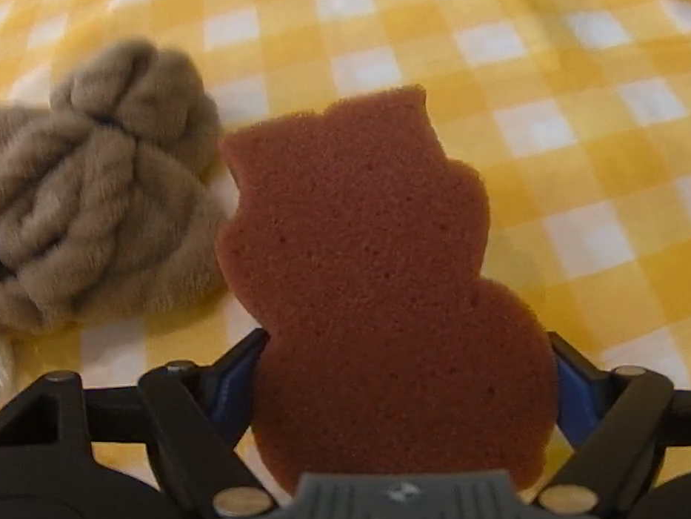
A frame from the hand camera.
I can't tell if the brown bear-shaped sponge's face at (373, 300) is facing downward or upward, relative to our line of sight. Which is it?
up
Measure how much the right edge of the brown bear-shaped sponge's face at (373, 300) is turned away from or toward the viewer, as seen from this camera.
5° toward
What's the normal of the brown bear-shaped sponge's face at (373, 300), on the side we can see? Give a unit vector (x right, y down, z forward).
(-0.13, -0.21, -0.97)
